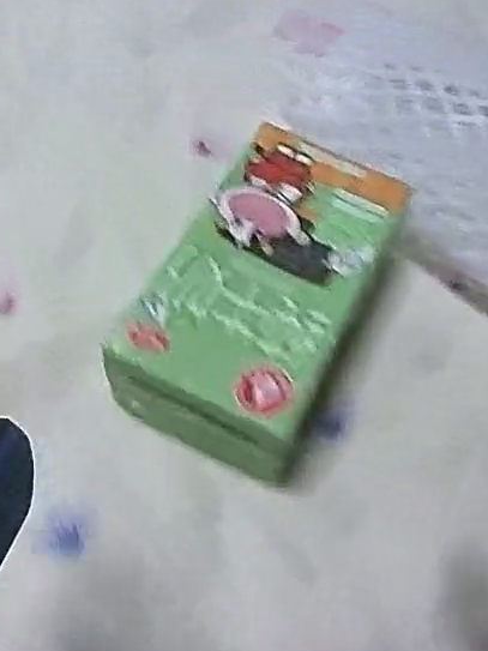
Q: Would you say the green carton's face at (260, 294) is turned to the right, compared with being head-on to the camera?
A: Yes.
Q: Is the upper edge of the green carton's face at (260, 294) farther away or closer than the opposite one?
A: Farther away.
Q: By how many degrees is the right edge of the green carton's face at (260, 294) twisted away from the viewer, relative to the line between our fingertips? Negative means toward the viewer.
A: 7
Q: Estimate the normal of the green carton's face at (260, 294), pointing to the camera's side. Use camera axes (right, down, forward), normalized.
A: [0.11, -0.47, -0.87]
